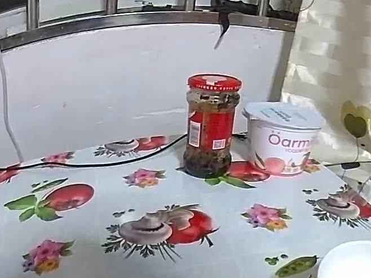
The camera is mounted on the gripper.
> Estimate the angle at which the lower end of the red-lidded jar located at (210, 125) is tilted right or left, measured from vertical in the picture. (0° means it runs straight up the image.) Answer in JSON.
{"direction": "left", "degrees": 6}
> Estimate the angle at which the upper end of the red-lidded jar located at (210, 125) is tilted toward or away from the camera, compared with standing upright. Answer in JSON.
{"direction": "toward", "degrees": 1}
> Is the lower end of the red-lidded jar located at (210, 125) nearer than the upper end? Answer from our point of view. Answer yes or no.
No
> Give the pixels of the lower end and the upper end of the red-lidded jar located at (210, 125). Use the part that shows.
(205, 177) and (216, 73)
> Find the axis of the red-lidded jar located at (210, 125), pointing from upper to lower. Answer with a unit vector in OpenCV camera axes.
[-0.03, 0.92, 0.38]
